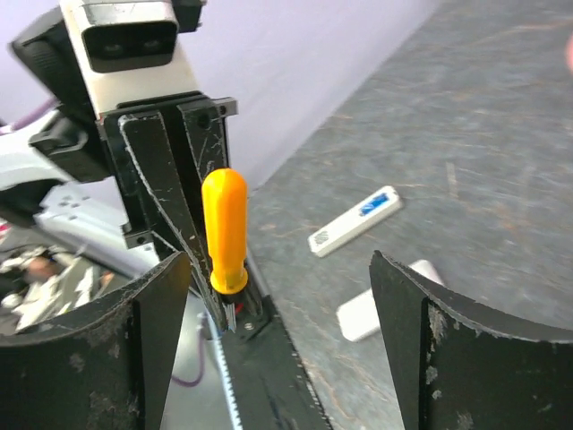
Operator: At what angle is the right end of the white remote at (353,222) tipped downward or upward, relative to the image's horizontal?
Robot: 34° up
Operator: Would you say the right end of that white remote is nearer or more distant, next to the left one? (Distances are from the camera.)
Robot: nearer
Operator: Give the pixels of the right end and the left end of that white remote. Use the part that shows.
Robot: (397,193) and (311,251)
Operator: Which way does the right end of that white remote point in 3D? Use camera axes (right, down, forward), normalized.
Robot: [0.77, -0.56, -0.29]
